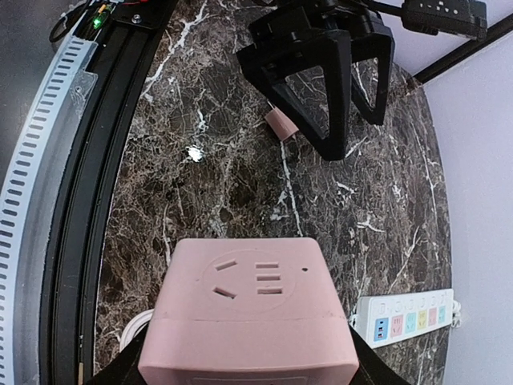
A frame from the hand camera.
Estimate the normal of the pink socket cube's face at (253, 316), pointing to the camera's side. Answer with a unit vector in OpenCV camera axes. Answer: (0.00, -0.90, -0.44)
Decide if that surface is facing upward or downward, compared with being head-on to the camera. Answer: upward
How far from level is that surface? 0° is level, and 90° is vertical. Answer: 53 degrees
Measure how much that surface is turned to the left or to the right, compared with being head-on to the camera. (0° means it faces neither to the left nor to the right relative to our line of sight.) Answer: 0 degrees
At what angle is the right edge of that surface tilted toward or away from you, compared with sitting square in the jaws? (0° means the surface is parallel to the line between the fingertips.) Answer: 0 degrees
